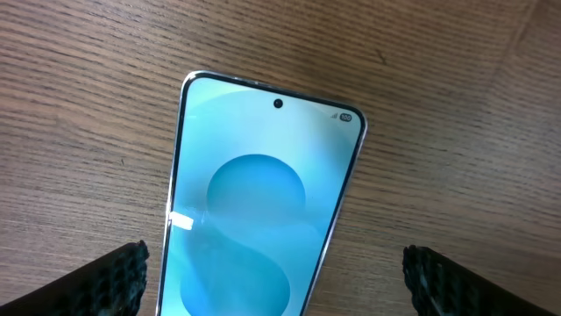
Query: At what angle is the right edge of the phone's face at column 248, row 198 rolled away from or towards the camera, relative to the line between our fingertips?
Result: away by 2°
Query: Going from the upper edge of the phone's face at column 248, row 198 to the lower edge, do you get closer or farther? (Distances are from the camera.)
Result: farther
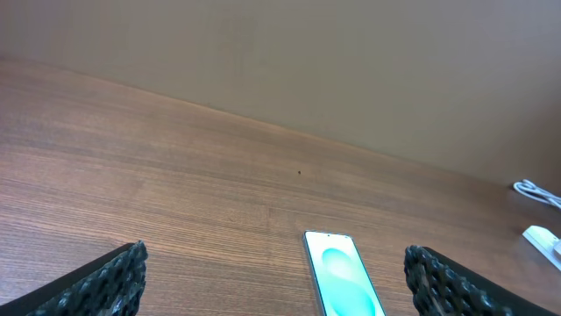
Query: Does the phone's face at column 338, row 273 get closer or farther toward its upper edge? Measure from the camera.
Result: farther
